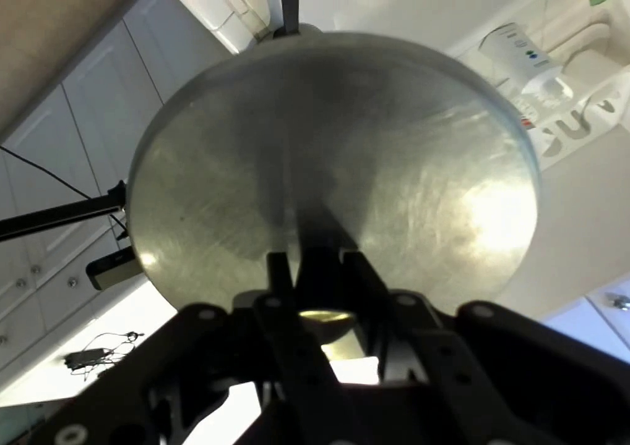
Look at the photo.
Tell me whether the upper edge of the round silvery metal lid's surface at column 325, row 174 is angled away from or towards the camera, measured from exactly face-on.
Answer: towards the camera
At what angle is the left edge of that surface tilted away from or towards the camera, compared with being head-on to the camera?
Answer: towards the camera by 6°
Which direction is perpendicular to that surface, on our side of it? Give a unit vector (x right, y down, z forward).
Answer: (0.07, 0.53, -0.85)
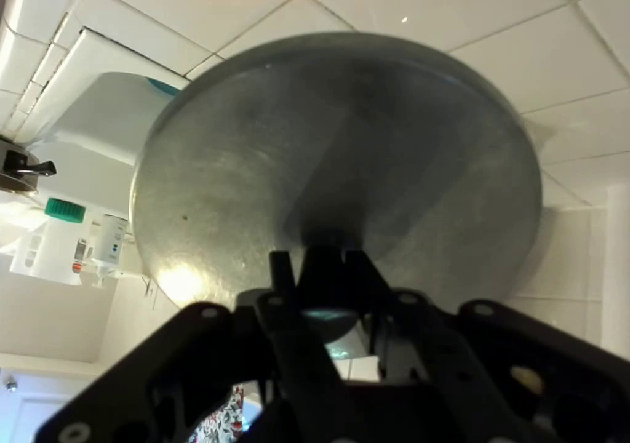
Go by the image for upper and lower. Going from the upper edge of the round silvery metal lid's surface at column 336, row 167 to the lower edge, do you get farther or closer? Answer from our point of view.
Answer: farther
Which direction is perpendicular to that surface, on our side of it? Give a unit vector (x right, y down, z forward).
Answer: (-0.02, 0.62, -0.78)
